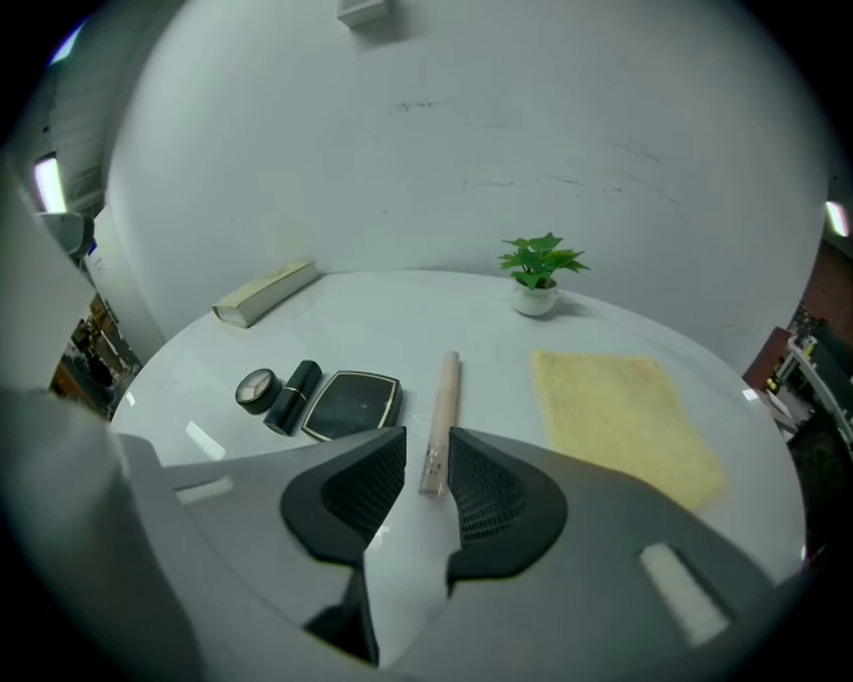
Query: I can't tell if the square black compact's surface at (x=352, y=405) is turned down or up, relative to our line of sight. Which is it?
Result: Up
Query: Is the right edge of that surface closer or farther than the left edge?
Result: Closer
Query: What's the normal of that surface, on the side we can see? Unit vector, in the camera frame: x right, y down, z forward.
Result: x=-0.10, y=-0.76, z=-0.64
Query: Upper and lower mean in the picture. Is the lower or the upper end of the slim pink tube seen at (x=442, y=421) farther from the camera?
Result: The upper end
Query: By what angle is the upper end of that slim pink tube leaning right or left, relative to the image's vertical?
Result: Right by 9 degrees
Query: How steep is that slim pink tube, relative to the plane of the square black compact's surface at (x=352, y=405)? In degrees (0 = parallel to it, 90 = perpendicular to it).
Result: 1 degree
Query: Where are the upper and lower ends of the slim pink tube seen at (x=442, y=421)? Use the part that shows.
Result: (x=453, y=351) and (x=430, y=496)
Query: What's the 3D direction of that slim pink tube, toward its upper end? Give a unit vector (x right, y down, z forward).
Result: x=0.19, y=-0.63, z=0.75
